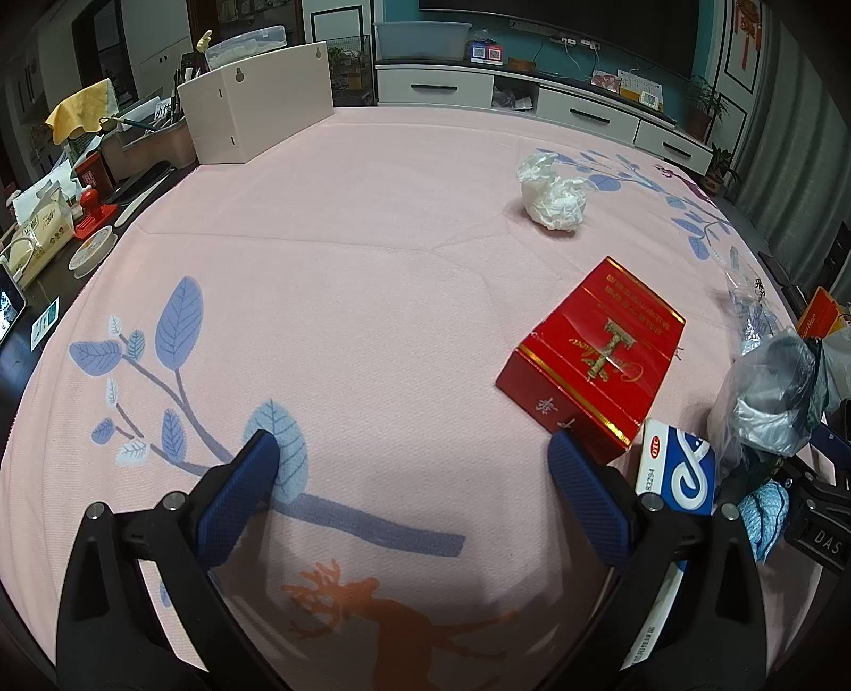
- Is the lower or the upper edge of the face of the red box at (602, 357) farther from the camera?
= Upper.
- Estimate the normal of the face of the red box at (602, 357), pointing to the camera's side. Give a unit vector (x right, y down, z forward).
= (0.03, -0.56, -0.82)
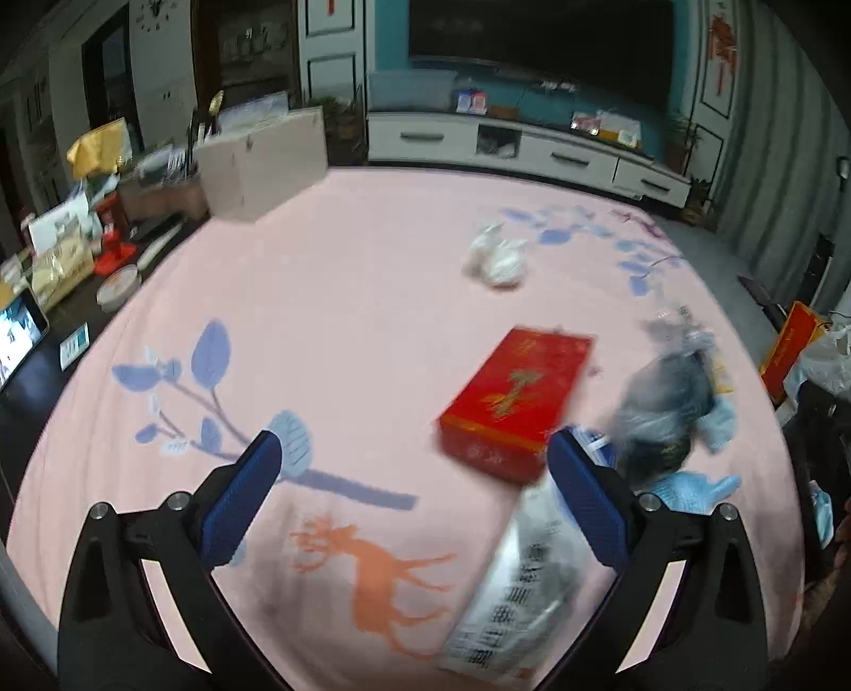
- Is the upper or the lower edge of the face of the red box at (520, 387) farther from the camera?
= Upper.
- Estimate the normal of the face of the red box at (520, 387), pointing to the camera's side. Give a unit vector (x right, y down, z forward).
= (-0.12, -0.80, -0.59)
